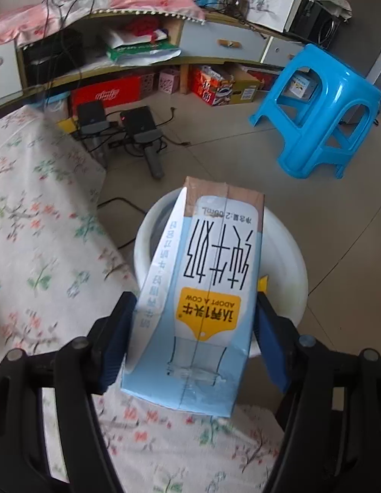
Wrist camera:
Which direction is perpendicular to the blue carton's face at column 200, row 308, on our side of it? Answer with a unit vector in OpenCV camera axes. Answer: (0.02, -0.35, -0.94)
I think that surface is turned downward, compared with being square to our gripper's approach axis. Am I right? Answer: No
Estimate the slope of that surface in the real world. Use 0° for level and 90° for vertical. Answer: 11°
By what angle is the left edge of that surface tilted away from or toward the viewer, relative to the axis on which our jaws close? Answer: 1° toward
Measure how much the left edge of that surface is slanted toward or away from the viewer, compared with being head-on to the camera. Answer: 4° toward
